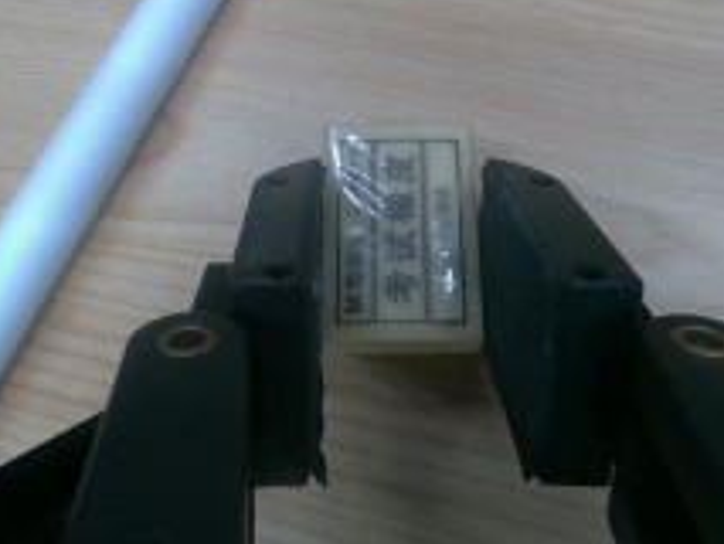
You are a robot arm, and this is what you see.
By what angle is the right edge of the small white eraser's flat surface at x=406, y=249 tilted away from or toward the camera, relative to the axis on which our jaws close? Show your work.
Normal (right, down, forward): [0.00, -0.16, -0.99]
Line between the fingertips: [1.00, 0.00, 0.05]
Result: toward the camera by 3 degrees
